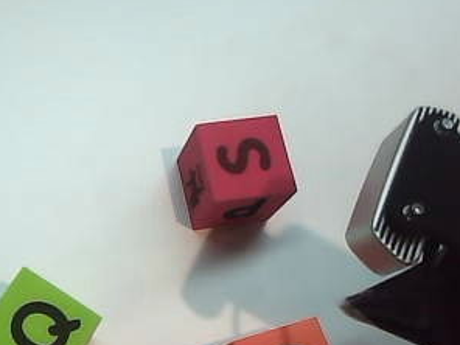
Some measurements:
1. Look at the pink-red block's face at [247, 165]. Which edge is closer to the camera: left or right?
The left edge.
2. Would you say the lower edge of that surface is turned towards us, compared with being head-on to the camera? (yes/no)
Yes.
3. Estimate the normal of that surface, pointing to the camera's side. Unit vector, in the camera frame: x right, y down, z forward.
[0.28, -0.38, -0.88]
